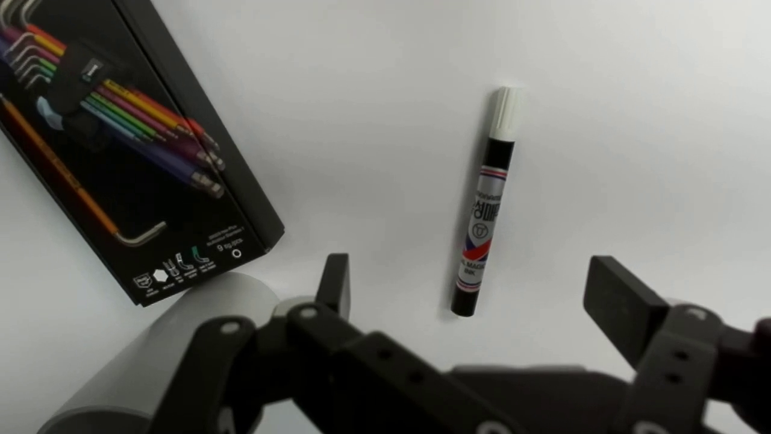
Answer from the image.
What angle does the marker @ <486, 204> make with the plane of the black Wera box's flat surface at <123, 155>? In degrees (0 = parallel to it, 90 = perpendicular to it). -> 0 deg
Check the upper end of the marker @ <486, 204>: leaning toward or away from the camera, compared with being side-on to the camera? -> toward the camera
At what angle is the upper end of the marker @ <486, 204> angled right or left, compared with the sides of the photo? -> 13 deg right
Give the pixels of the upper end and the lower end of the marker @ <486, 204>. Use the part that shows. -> <513, 88> and <461, 316>
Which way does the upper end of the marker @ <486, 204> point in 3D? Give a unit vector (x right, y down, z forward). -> [0.13, -0.93, -0.35]
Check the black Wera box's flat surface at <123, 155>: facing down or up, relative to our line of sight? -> down
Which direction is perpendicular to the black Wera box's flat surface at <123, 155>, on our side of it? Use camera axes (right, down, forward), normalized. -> [-0.04, 0.35, -0.94]
